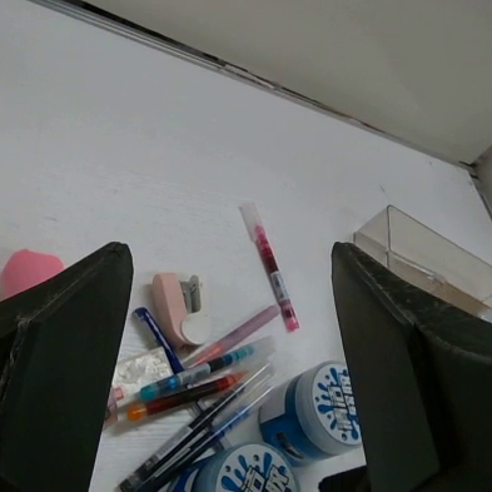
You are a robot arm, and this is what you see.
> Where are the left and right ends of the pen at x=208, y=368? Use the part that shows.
x=140, y=397 and x=273, y=340
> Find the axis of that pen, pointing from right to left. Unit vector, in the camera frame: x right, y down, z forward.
[-0.63, 0.10, -0.77]
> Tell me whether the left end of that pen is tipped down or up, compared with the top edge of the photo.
Down.
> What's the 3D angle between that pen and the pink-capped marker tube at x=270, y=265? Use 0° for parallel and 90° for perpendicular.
78°.
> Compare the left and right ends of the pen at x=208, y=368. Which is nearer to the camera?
Left.
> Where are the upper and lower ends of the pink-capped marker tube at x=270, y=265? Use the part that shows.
x=246, y=203 and x=295, y=330
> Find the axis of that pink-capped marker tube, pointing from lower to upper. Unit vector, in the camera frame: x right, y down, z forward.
[-0.32, -0.86, 0.41]
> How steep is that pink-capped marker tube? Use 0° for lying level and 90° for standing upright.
1°.
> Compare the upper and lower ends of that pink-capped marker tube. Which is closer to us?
Lower.
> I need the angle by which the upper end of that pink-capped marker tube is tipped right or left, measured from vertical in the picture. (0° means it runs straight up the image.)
21° left.
